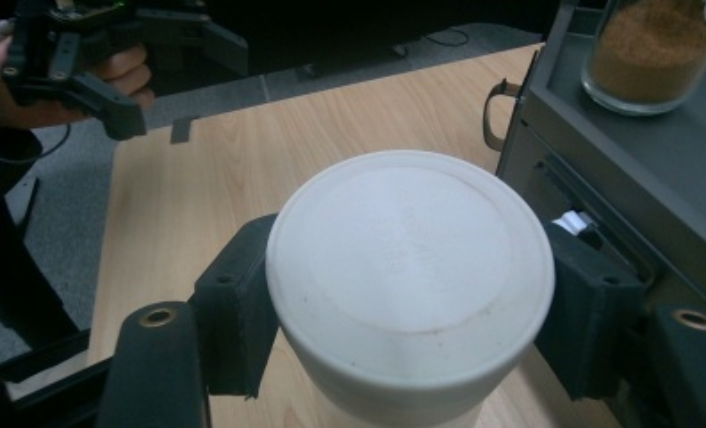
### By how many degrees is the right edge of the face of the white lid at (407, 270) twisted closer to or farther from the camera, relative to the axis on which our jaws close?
closer by 2 degrees

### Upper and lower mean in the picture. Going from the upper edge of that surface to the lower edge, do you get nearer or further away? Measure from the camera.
nearer

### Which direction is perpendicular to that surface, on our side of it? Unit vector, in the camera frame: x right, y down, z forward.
[-0.04, -0.64, -0.77]

